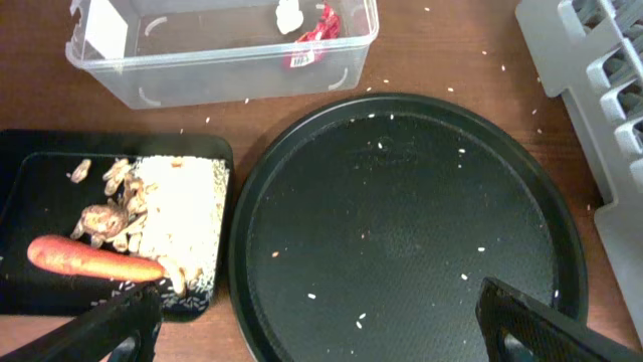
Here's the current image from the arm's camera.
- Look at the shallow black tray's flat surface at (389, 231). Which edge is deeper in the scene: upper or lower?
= upper
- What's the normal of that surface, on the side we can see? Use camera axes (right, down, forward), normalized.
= x=0.02, y=-0.35, z=-0.94
